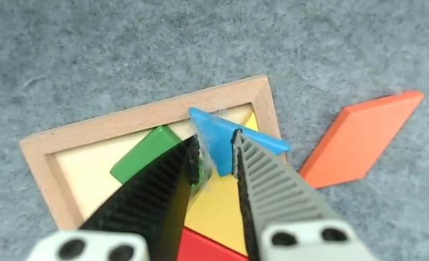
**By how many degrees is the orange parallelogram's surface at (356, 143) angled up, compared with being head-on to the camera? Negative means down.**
-23

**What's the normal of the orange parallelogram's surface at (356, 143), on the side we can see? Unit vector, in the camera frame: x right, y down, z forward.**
[-0.03, 0.34, -0.94]

